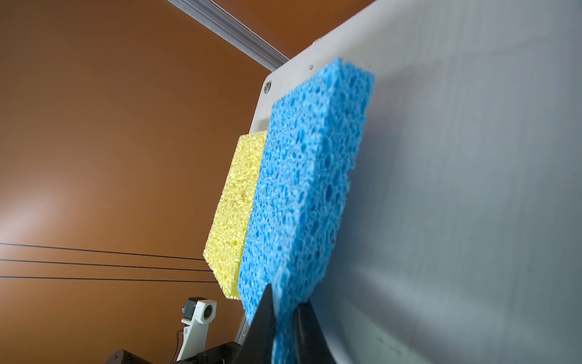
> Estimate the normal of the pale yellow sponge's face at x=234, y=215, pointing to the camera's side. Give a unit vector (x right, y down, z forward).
[-0.77, -0.26, -0.59]
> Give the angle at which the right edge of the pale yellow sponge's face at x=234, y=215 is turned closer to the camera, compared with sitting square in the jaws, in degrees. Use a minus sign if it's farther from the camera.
52
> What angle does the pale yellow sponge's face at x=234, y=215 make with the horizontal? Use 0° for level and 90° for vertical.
2 degrees
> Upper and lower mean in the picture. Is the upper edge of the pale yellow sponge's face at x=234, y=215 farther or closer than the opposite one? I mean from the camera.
Farther
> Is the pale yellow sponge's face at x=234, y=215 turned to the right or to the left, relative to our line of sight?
Left
